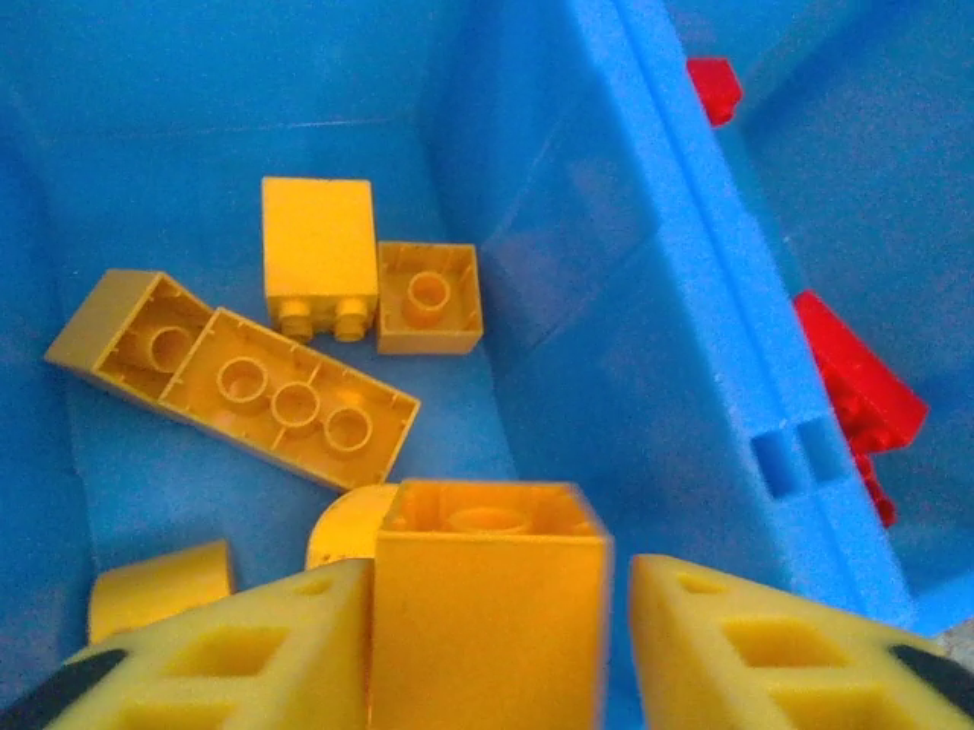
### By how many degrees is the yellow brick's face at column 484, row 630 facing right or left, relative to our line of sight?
right by 1°

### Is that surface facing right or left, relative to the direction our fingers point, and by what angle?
right by 3°

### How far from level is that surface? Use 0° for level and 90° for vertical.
23°

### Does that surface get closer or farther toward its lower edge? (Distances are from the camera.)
farther

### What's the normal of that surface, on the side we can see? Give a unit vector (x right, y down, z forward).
[0.02, 0.08, -1.00]

